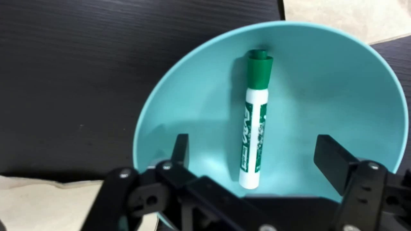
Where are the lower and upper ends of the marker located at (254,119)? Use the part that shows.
(248,188) and (261,49)
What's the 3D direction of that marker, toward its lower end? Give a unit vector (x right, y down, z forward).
[0.00, 0.91, 0.41]
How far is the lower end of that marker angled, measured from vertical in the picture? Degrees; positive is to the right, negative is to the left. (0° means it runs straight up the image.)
-5
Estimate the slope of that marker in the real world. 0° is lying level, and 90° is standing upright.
1 deg
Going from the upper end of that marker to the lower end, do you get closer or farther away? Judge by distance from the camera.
farther away
